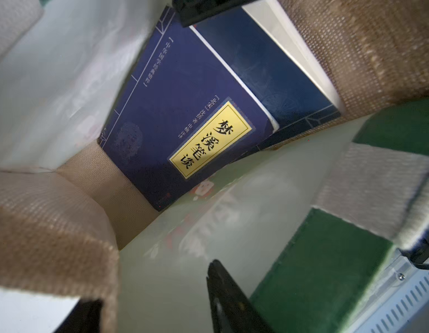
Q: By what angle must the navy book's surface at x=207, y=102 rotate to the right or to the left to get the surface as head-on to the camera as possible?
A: turn it 14 degrees right
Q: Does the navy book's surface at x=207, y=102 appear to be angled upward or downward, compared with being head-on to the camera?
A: down
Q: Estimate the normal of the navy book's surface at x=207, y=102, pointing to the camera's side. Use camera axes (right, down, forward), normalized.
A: (-0.21, 0.44, -0.87)
